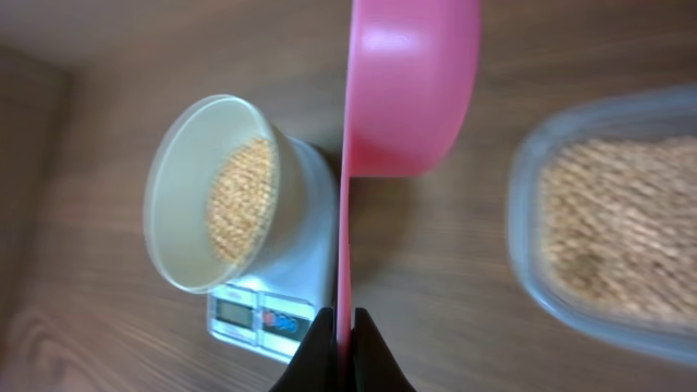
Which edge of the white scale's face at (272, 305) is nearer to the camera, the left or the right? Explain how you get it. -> Normal (right, down, forward): [-0.53, -0.08, -0.84]
Result: Right
